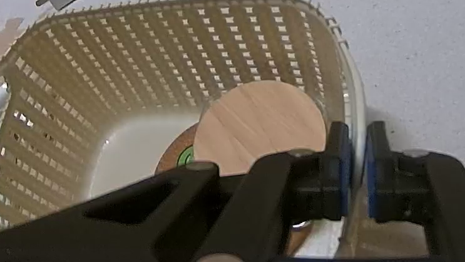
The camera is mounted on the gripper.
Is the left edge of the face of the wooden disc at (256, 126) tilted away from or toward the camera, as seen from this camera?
away

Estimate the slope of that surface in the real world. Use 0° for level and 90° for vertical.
2°

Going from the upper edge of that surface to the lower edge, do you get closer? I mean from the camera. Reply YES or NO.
YES

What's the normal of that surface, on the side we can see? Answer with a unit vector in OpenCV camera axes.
(-0.35, -0.42, -0.84)

